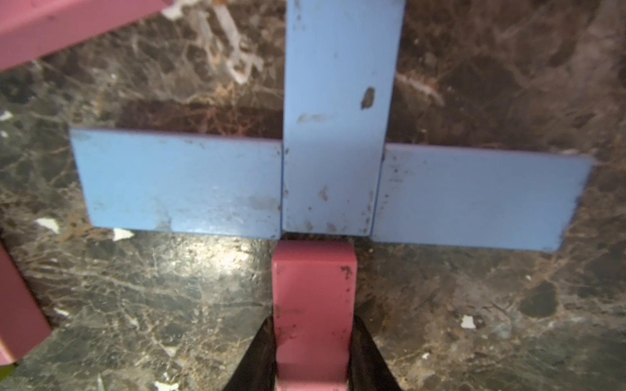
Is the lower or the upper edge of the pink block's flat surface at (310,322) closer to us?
the upper edge
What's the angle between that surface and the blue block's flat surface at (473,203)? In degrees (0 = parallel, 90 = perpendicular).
2 degrees
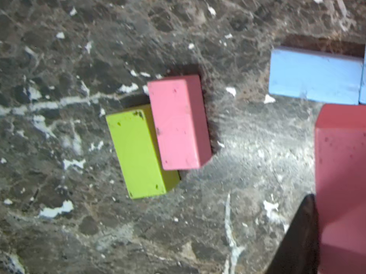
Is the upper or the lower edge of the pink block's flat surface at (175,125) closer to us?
the upper edge
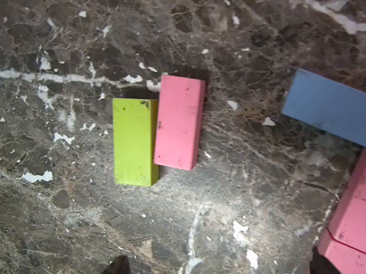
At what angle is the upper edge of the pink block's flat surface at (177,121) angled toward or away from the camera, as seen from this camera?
toward the camera by 6 degrees
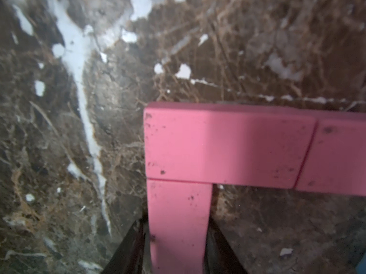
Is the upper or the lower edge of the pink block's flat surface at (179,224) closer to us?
the upper edge
